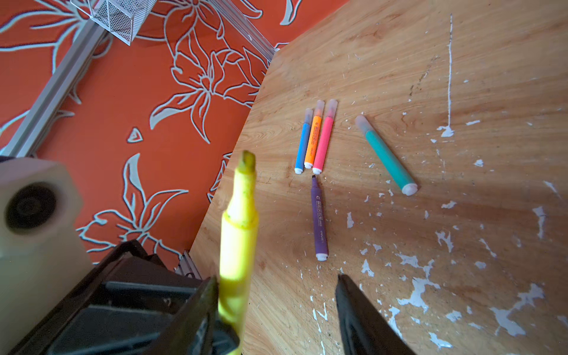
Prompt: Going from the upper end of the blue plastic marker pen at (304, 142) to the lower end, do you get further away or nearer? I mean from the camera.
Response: Nearer.

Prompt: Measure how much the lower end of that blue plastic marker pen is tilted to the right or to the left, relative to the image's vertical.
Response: 11° left.

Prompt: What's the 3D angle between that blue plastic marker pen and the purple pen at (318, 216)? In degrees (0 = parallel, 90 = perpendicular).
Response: 17°.

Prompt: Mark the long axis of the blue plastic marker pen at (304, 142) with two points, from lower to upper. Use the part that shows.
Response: (297, 174) and (310, 108)

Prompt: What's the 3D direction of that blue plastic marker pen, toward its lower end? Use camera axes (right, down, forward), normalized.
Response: (-0.22, 0.90, -0.37)

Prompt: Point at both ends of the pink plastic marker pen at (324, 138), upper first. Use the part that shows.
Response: (334, 99) and (316, 174)

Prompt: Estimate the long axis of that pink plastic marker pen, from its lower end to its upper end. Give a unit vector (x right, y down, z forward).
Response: (0.28, -0.92, 0.28)

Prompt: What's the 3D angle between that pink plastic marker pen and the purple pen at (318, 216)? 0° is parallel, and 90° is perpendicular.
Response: 23°.

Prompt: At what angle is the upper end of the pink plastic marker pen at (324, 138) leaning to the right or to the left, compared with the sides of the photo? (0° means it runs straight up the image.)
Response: 14° right.

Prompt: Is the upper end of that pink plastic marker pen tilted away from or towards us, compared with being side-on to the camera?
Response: Away.

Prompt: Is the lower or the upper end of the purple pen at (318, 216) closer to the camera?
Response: Lower.

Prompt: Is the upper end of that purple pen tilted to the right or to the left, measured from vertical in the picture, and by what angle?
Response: 5° left.

